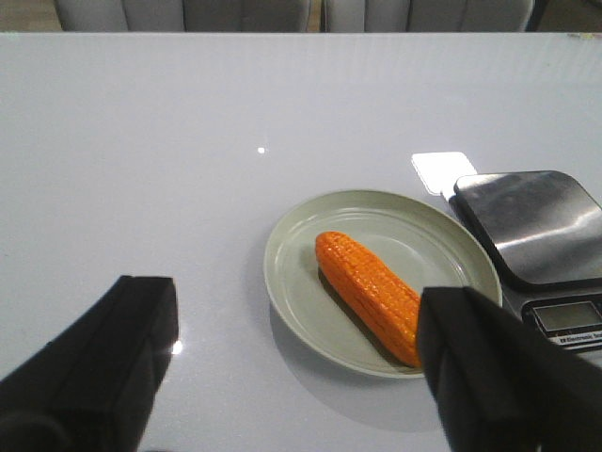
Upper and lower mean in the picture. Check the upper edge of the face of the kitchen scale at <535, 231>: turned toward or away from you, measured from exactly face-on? Away
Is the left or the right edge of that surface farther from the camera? Right
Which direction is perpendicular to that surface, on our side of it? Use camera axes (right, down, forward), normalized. x=0.08, y=-0.69, z=-0.71
